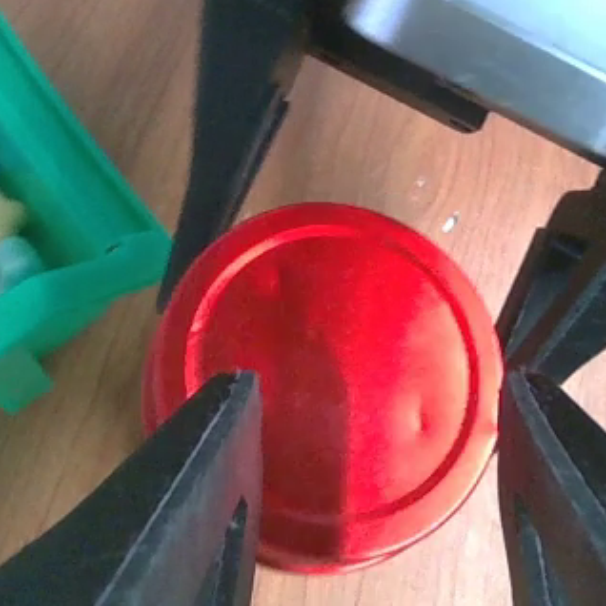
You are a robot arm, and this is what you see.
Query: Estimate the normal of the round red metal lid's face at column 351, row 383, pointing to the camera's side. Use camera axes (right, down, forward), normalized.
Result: (0.16, -0.32, -0.94)
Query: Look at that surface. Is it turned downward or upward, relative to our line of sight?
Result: Up
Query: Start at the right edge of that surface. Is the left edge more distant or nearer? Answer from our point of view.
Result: Nearer
